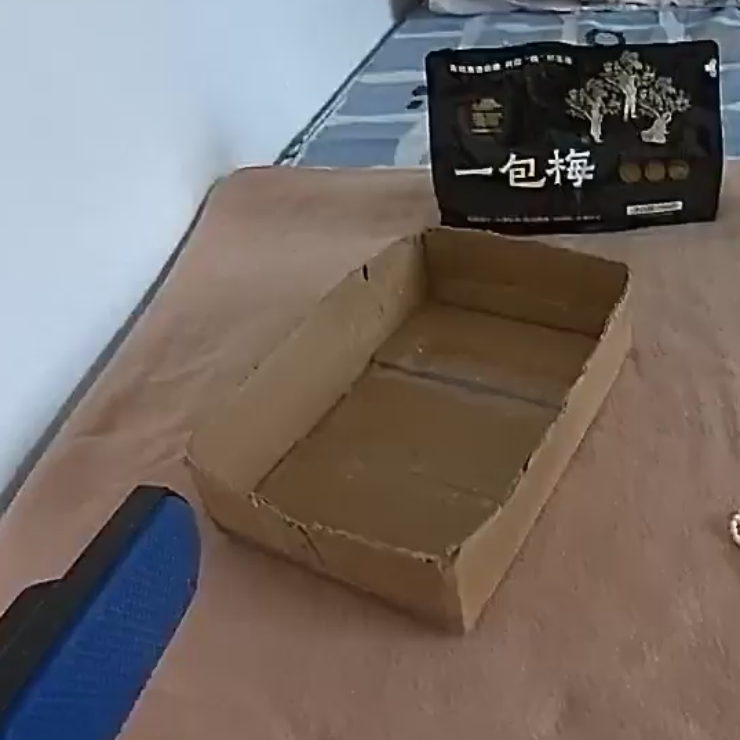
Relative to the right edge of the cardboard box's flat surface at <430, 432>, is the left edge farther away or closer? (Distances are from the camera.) Farther away
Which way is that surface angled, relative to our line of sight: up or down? Up
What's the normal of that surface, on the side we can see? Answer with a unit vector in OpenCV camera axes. (-0.16, -0.77, -0.61)
